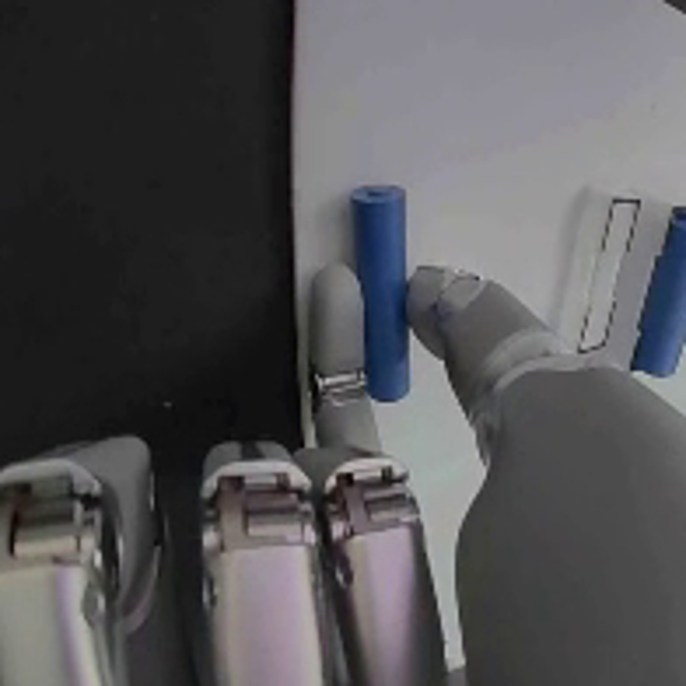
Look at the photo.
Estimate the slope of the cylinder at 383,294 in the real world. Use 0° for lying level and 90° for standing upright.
2°.
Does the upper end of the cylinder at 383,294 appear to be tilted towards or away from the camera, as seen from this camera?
Towards the camera.
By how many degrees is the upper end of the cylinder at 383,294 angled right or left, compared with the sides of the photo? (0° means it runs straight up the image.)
Left by 3°.
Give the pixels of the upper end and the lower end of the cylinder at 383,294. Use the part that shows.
379,186 and 389,401
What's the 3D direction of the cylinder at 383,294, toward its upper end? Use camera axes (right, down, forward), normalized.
(-0.10, -0.88, -0.47)
